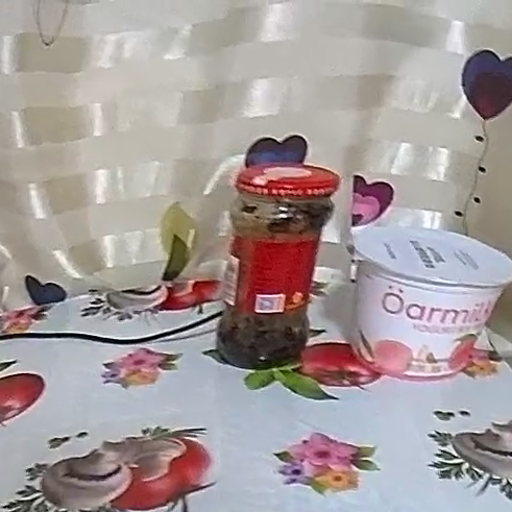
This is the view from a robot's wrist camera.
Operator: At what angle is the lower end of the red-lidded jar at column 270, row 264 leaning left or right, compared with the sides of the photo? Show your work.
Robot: Ends: lower column 259, row 367; upper column 287, row 163
Result: 8° left
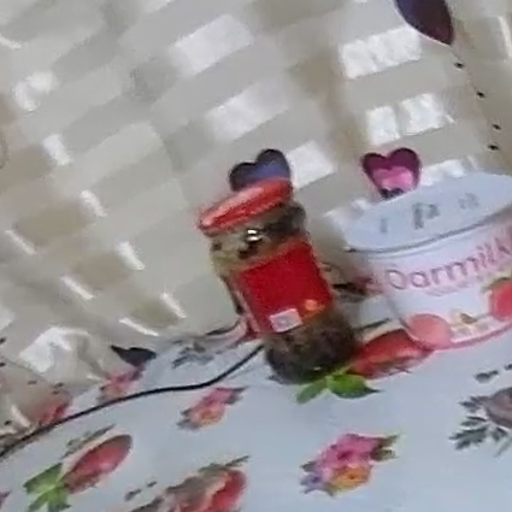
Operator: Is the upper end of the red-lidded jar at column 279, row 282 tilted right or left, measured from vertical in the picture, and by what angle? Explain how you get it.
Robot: Ends: upper column 236, row 190; lower column 322, row 374
Result: 25° left
